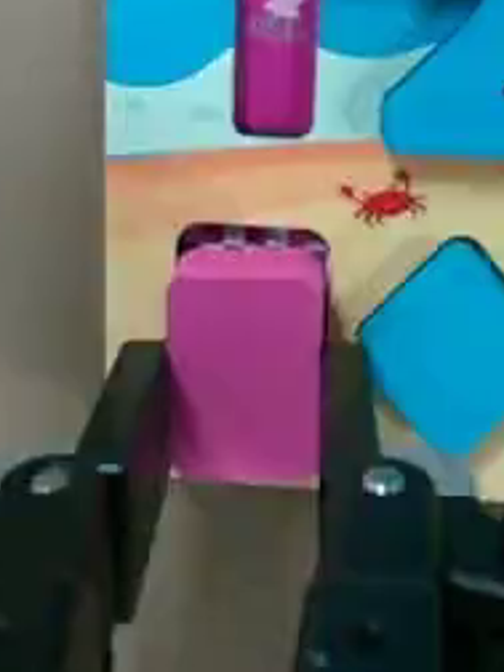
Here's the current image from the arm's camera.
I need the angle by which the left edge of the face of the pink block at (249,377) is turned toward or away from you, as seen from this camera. 2 deg away from me
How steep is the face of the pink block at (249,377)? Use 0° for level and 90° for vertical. 7 deg
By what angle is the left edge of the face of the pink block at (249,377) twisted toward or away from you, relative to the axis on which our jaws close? 2 deg toward me
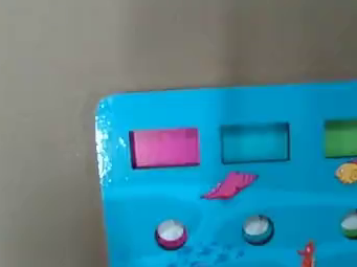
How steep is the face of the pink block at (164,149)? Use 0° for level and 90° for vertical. 3 deg
